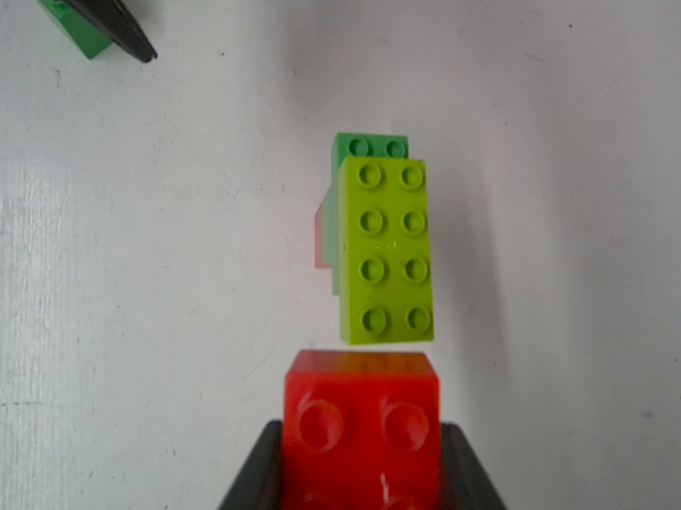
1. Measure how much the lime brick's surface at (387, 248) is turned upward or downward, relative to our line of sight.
up by 6°
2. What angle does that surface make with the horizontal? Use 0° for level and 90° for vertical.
1°
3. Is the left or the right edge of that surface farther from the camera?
right
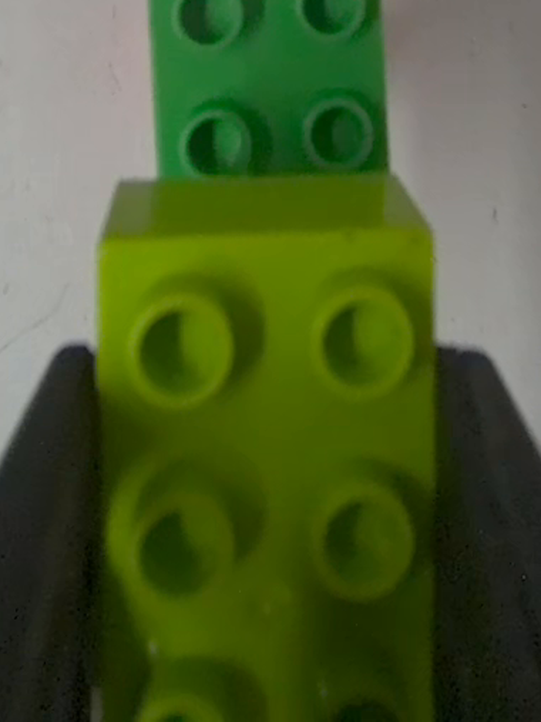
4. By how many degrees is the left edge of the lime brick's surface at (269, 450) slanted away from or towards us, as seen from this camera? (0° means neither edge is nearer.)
towards by 6°
